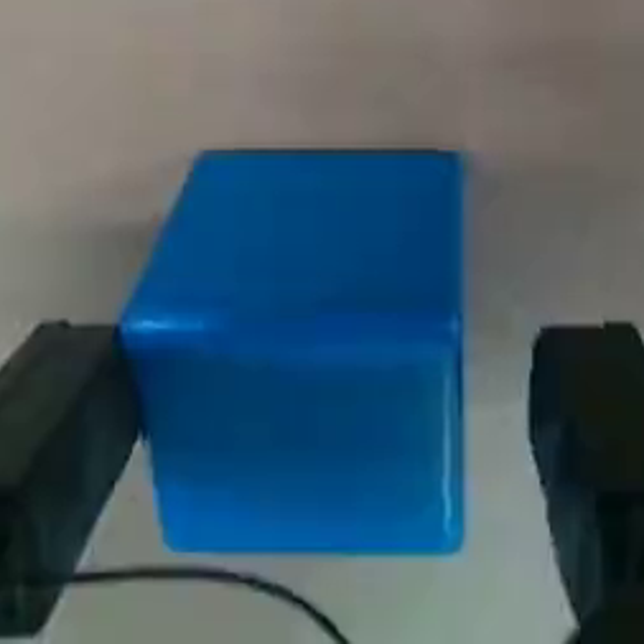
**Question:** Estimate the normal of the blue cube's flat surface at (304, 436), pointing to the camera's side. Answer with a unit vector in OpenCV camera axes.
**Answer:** (-0.13, 0.63, -0.77)

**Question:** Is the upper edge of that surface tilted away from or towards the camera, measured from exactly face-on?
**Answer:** Towards the camera.

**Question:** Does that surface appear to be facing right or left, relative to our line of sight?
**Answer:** Left.

